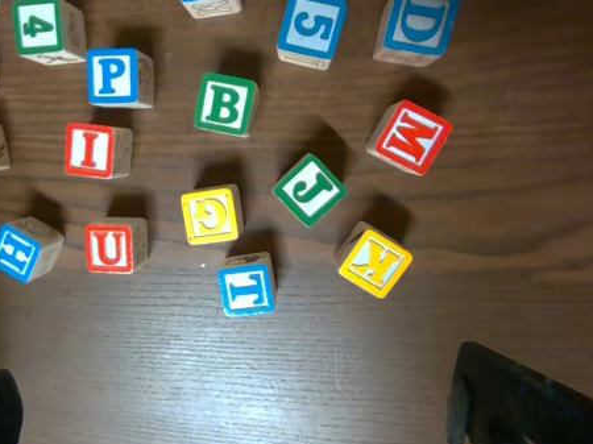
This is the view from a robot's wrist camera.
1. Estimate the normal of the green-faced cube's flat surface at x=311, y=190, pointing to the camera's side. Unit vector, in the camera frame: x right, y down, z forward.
(-0.01, 0.16, -0.99)
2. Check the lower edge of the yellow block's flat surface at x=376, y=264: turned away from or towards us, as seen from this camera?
away
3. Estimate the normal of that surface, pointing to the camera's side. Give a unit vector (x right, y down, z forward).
(0.00, 0.16, -0.99)
